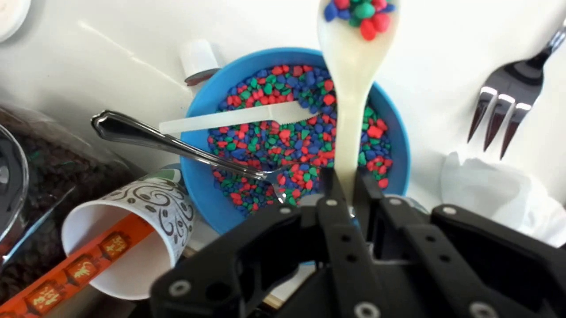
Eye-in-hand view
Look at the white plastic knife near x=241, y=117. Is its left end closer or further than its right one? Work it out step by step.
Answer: Ends: left x=159, y=127; right x=318, y=108
Axis, right to left (right, down, forward): (-0.95, 0.15, -0.27)
Result: closer
